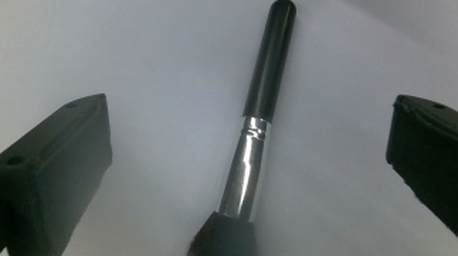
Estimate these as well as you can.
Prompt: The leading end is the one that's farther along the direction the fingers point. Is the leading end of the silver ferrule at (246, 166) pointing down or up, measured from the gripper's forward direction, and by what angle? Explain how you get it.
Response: Ends: upper (259, 118); lower (233, 216)
Axis, lower to upper (right, down, forward): (0.28, -0.94, 0.21)
Fingers: (-0.03, -0.43, 0.90)
Result: up by 52 deg

